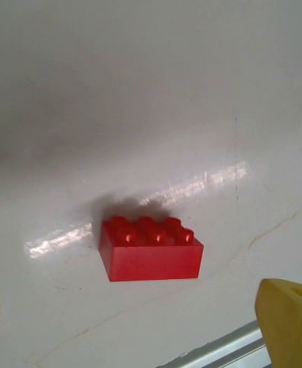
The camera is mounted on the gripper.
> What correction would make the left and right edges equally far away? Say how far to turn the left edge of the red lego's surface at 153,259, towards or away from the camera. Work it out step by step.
Normal (right, down, forward): x=0.32, y=0.27, z=-0.91
Result: Turn it away from the camera by 22 degrees
